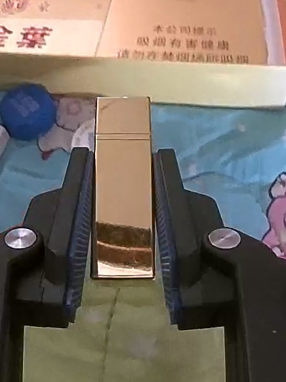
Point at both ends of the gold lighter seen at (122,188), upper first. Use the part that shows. (123,97) and (121,279)
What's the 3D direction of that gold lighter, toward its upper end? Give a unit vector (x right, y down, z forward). x=-0.01, y=-0.96, z=0.29
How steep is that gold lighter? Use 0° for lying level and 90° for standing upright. 8 deg
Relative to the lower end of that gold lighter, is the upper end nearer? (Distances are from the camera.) no
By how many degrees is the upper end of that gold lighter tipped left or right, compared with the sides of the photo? 1 deg right
